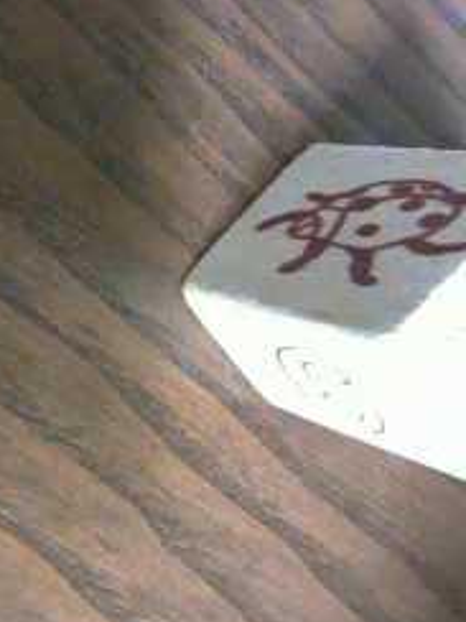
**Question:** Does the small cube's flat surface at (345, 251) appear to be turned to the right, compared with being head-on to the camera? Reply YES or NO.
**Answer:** NO

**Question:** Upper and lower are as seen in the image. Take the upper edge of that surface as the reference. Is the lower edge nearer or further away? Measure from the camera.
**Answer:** nearer

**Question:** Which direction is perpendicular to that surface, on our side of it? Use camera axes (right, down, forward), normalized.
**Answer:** [-0.41, -0.60, -0.68]

